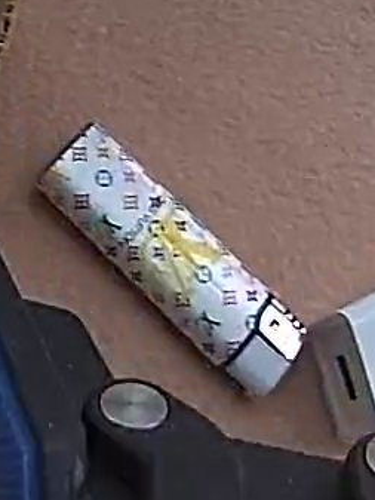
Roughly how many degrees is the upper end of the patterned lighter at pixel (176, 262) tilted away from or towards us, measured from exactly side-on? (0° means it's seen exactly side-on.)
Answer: 5° towards.
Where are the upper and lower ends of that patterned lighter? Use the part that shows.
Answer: (65, 148) and (283, 376)
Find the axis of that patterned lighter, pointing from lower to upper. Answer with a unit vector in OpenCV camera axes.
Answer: [-0.70, -0.71, -0.09]
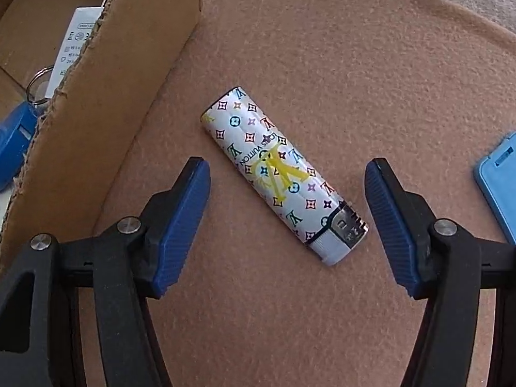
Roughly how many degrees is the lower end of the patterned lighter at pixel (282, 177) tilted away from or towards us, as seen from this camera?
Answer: 5° towards.
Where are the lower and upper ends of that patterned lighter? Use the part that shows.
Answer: (348, 253) and (219, 97)
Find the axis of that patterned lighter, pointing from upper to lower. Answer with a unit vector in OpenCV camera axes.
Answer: [0.62, 0.78, -0.08]
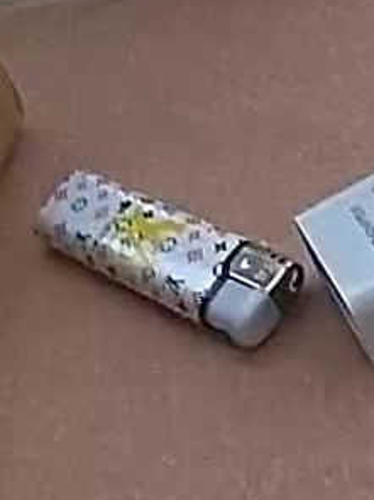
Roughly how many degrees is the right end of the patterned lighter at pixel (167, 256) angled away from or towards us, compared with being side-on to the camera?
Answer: 42° towards.
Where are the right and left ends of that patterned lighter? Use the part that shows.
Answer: (287, 316) and (48, 197)
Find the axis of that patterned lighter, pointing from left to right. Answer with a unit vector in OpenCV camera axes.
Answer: [0.68, 0.33, -0.65]
